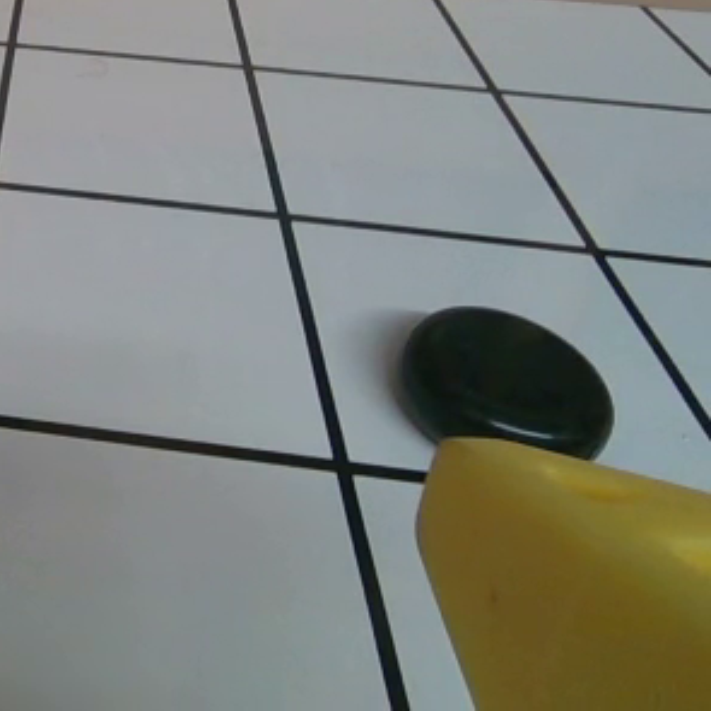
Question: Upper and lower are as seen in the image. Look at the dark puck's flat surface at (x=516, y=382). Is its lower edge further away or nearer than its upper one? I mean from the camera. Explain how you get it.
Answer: Normal (right, down, forward): (0.31, -0.65, -0.69)
Result: Nearer

